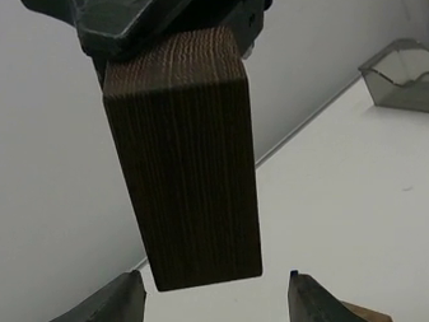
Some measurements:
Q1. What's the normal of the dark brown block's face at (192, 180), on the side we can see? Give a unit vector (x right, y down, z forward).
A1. (0.05, 0.52, -0.85)

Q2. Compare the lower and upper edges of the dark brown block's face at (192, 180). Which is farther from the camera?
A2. lower

